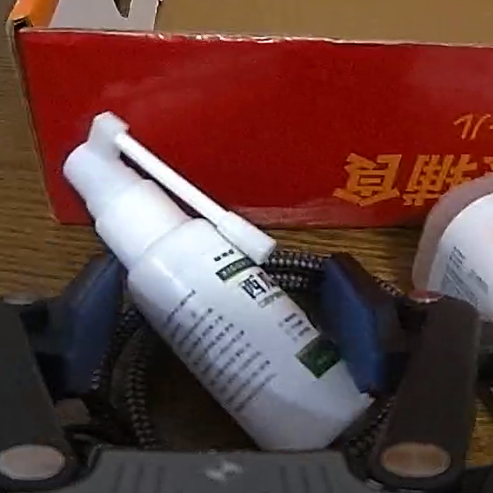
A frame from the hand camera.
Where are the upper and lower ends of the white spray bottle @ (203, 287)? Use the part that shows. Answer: (81, 128) and (331, 441)
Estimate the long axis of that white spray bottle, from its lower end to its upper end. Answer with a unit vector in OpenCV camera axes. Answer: x=-0.60, y=-0.70, z=0.37
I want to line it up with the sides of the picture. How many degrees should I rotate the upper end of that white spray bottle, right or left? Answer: Turn it 39 degrees right.
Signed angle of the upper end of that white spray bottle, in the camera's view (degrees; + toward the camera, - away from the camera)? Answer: -24
